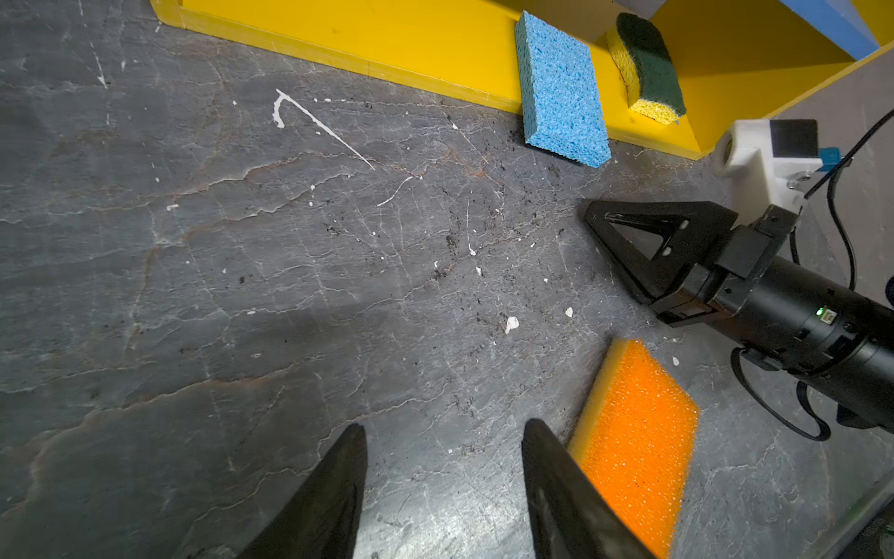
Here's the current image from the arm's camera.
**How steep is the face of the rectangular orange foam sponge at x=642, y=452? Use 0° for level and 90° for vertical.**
1 degree

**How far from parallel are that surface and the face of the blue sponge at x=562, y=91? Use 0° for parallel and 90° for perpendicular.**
1 degree

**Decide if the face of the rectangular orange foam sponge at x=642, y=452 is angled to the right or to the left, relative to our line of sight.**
To the right

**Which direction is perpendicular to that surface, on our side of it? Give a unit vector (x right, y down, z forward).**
[0.38, -0.29, -0.88]

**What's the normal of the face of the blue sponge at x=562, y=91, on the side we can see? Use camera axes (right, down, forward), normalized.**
[0.40, -0.27, -0.88]

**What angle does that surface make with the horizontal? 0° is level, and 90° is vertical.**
0 degrees

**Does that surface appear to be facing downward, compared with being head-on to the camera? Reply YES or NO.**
NO

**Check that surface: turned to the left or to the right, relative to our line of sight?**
To the right

